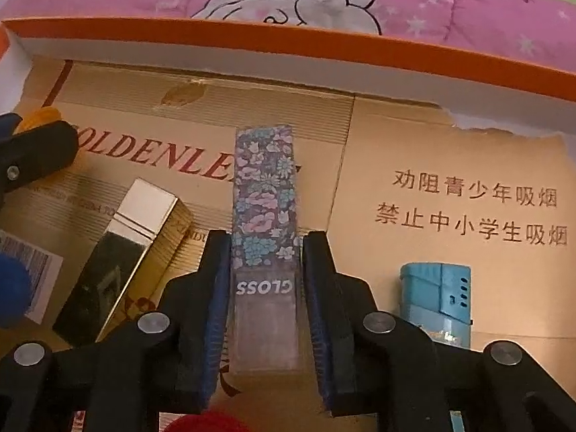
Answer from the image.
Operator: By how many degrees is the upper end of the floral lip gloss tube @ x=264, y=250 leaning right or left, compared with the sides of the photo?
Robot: right by 1 degree
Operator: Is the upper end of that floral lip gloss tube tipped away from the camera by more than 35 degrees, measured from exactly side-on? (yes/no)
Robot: no
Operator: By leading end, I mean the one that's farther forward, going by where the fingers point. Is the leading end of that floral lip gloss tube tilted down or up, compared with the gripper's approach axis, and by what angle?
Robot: up by 41 degrees
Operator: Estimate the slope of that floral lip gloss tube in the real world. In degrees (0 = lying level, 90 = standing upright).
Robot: 2 degrees
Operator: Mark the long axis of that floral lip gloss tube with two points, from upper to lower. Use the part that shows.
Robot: x=268, y=125 and x=261, y=374
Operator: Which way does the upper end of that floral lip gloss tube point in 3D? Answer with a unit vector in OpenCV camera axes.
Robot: (0.00, -0.92, 0.39)
